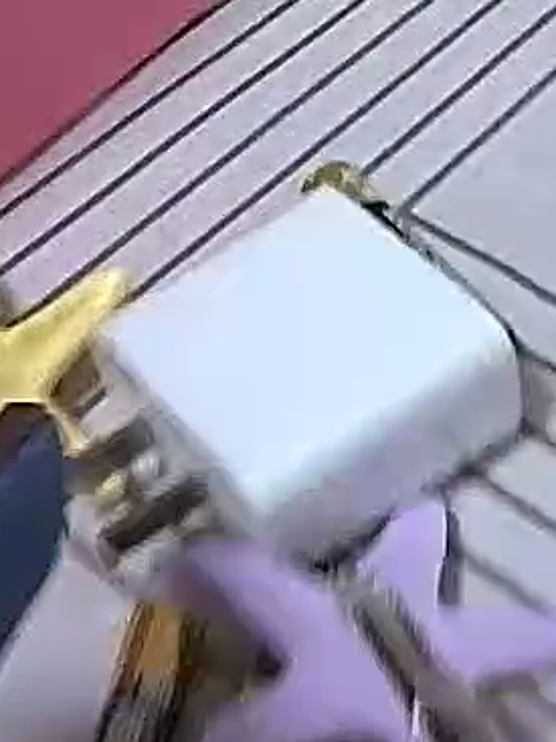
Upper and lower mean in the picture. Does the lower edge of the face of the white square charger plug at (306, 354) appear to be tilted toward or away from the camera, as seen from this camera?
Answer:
Toward.
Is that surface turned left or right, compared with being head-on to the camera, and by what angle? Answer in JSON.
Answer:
{"direction": "left", "degrees": 9}
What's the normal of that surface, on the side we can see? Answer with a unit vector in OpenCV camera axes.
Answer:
x=-0.14, y=-0.60, z=-0.79
